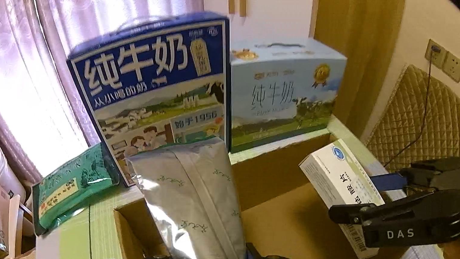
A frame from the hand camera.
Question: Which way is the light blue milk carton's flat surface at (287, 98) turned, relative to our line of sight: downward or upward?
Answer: Down

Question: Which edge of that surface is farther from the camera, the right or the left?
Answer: Right

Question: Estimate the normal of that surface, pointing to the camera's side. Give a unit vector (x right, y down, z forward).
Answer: x=0.39, y=0.57, z=-0.72

